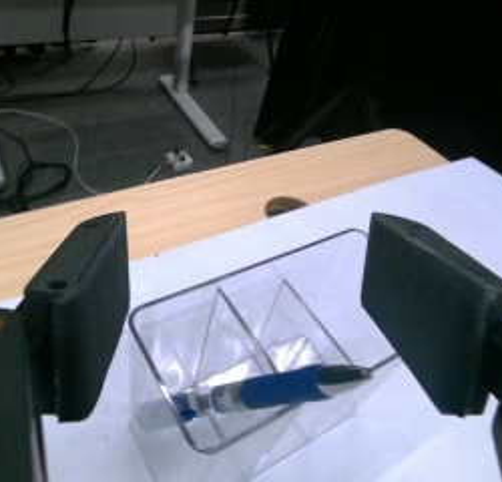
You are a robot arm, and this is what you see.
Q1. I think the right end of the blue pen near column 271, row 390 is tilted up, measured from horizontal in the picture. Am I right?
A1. yes

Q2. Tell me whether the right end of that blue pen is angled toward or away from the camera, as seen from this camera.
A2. toward

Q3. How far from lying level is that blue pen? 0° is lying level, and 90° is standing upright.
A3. 53 degrees

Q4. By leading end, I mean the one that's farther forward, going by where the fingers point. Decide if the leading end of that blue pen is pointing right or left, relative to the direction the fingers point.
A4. left

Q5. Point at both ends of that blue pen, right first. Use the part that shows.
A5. column 370, row 371 and column 174, row 409

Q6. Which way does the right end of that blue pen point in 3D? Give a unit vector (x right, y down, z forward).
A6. x=0.67, y=-0.37, z=-0.64

